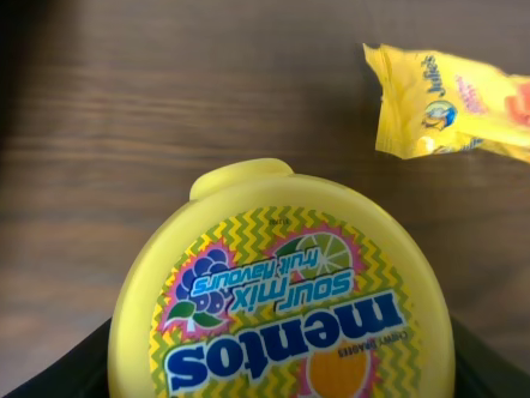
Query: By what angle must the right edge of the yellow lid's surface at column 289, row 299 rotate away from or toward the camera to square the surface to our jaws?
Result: 0 degrees
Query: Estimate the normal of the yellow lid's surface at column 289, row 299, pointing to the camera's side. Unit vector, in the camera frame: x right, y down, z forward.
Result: (-0.02, -0.34, -0.94)
